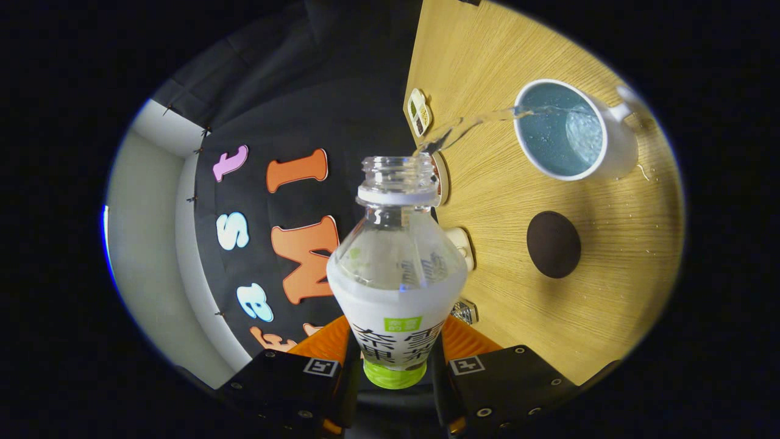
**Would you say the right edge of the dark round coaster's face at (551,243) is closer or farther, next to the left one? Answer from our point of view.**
Closer.

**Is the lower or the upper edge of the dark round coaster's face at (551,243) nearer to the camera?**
The upper edge.

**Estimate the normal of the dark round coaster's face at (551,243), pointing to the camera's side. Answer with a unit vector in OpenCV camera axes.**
[-0.98, 0.19, -0.08]

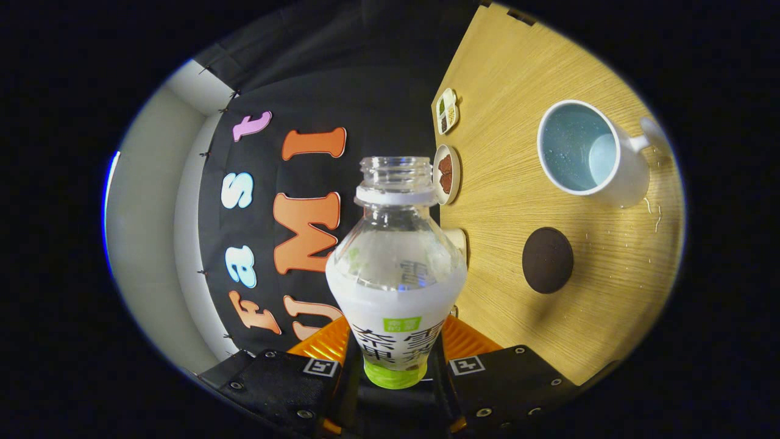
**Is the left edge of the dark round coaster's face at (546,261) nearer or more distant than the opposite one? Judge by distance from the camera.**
More distant.

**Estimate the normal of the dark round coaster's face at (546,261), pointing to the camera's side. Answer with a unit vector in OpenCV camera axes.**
[-1.00, -0.02, -0.10]

